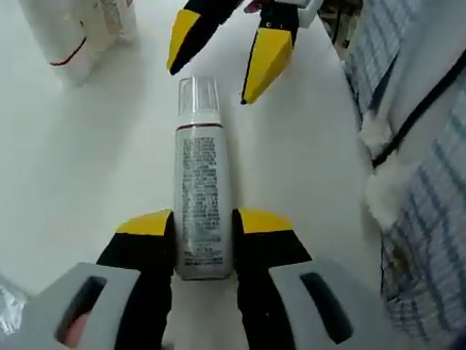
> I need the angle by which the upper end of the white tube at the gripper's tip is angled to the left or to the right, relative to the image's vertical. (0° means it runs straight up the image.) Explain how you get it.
Ends: upper (197, 78); lower (204, 279)
Result: 2° left
